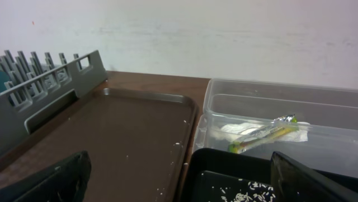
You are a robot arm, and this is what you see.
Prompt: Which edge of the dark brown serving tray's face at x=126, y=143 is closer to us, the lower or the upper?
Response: the lower edge

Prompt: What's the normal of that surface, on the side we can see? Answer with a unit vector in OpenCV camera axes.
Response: [0.00, -0.86, -0.51]

